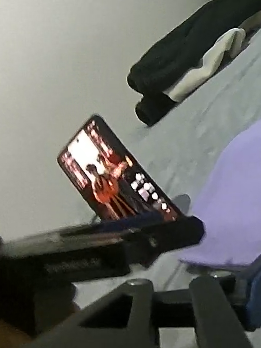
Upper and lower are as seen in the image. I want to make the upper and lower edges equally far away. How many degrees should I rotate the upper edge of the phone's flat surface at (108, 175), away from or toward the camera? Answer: Turn it toward the camera by 1°.
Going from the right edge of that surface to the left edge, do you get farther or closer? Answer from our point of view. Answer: Farther.
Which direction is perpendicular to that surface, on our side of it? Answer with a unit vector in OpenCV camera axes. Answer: [-0.32, -0.02, -0.95]
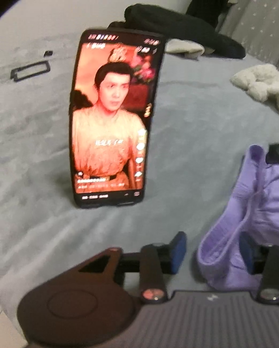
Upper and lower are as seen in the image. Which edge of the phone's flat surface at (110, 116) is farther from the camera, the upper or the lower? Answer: The lower edge.
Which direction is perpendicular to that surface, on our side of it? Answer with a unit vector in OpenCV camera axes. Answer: [0.19, 0.41, -0.89]
